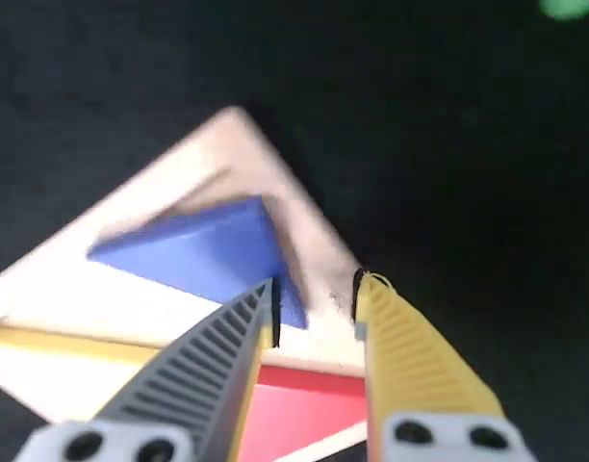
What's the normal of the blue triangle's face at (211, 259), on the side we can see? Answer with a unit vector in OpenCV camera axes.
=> (0.02, 0.60, -0.80)
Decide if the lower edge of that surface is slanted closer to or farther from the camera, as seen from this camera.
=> Farther from the camera.
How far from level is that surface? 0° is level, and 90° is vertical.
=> 9°.
